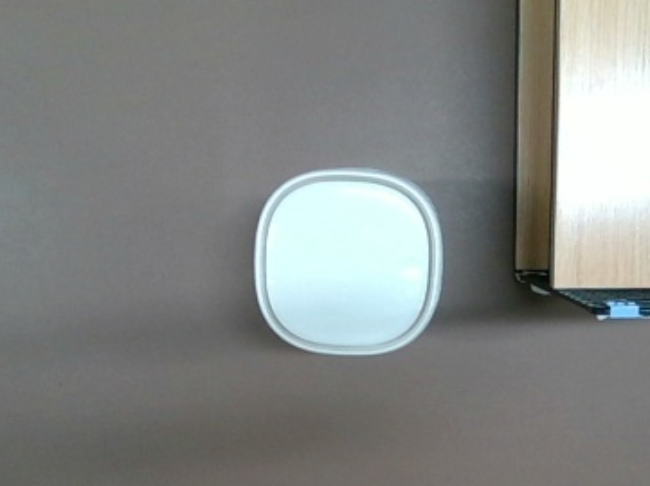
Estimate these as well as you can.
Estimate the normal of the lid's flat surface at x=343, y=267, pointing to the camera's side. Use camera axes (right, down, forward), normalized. [-0.08, 0.02, -1.00]
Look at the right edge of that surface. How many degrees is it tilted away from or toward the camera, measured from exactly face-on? 3 degrees toward the camera
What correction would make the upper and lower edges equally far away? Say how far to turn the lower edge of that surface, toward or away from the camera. turn it 3 degrees toward the camera
